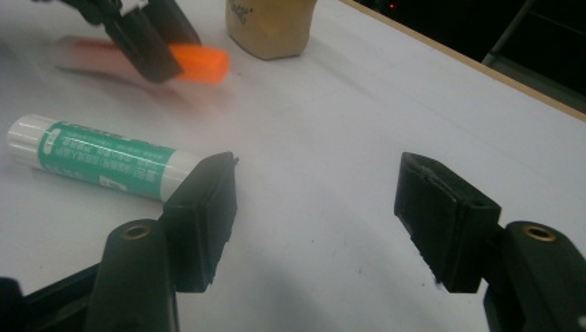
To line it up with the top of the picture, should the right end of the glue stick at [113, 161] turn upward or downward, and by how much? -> Turn it 13° up
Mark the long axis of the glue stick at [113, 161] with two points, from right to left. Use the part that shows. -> [194, 181] and [6, 136]
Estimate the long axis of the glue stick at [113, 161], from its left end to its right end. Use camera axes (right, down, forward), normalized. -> (0.97, 0.23, -0.01)
